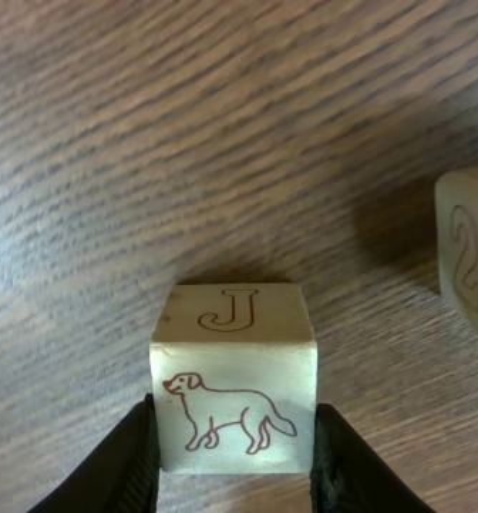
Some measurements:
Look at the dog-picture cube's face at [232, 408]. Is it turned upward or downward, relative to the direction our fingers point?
up

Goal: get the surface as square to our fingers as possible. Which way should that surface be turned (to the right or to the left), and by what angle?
turn it 2° right

